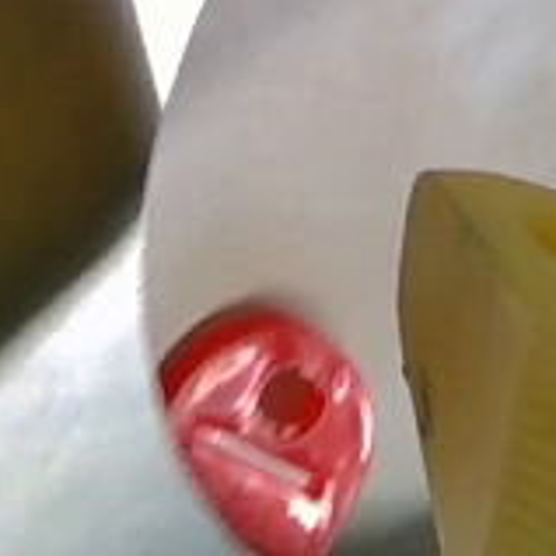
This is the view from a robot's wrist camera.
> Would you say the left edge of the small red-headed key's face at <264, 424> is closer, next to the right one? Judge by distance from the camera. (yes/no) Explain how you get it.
Normal (right, down, forward): x=0.52, y=0.31, z=-0.79
Result: yes
